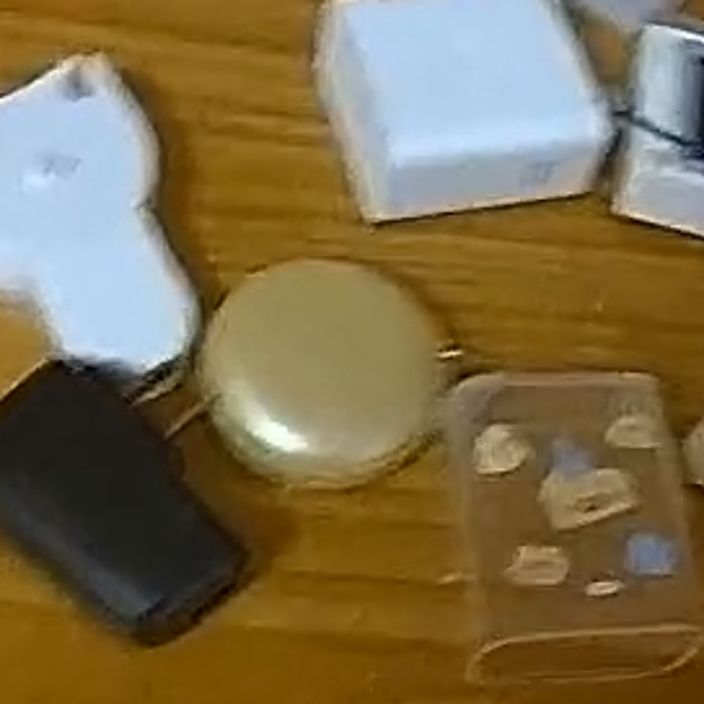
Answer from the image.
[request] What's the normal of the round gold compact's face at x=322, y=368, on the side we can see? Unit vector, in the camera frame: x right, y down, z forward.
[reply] [0.14, -0.51, -0.85]
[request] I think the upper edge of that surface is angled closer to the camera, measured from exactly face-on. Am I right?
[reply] No
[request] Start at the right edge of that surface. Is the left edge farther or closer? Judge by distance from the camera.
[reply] Closer
